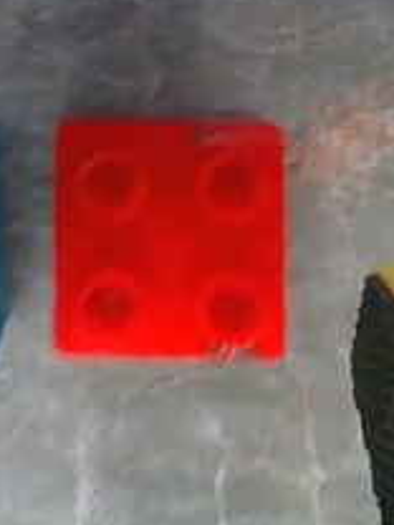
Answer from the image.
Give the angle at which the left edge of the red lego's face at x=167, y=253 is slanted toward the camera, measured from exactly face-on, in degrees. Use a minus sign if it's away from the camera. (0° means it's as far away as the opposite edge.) 4
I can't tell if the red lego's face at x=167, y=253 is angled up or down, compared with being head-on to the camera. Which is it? Down
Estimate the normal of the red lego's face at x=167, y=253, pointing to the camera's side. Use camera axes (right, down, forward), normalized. x=0.09, y=0.28, z=-0.96
